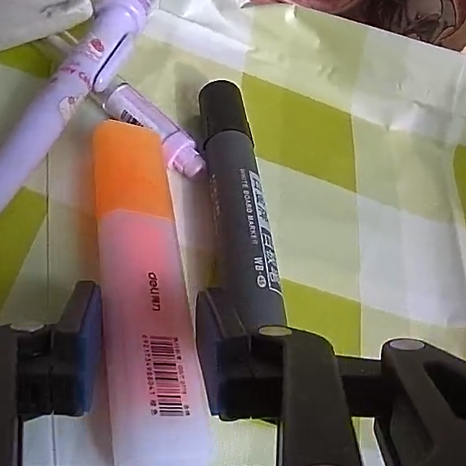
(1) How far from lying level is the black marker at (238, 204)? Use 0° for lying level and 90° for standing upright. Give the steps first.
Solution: Ends: upper (215, 80); lower (259, 329)
Axis, lower to upper (right, down, forward): x=-0.13, y=-0.79, z=0.59
Up: x=0.36, y=-0.59, z=-0.72
Result: 0°
